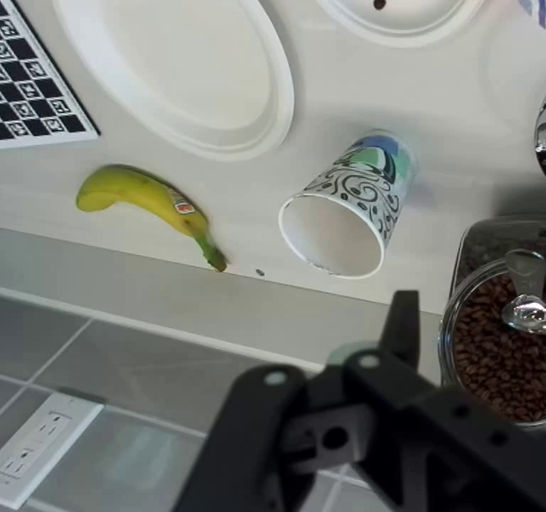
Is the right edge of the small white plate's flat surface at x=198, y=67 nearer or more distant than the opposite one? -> nearer
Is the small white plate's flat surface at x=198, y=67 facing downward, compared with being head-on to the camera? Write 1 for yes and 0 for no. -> 1
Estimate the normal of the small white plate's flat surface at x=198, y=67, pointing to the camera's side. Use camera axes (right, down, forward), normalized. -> (-0.51, 0.66, -0.56)
